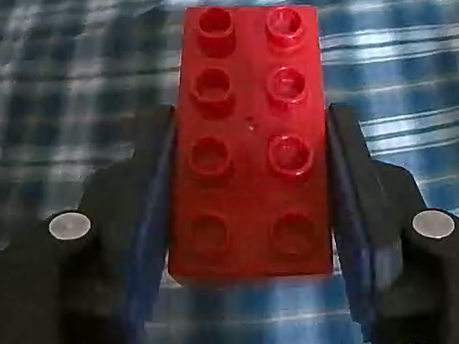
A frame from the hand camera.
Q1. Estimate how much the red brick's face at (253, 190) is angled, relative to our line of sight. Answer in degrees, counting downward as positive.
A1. -10

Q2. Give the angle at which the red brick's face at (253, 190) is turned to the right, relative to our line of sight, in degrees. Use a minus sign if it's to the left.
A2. -2

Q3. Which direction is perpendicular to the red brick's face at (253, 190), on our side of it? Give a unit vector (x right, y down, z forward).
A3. [-0.08, -0.21, -0.97]

